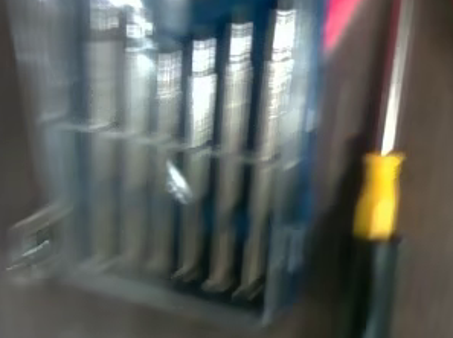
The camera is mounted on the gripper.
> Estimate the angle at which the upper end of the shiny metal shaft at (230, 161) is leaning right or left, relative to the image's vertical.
5 degrees right
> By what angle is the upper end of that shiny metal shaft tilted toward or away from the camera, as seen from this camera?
14 degrees toward the camera
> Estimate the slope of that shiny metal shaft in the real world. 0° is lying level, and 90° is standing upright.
3 degrees
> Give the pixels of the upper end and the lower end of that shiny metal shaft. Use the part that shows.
(243, 21) and (218, 291)
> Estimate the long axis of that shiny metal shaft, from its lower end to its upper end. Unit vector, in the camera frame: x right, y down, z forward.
[0.10, -0.97, -0.23]
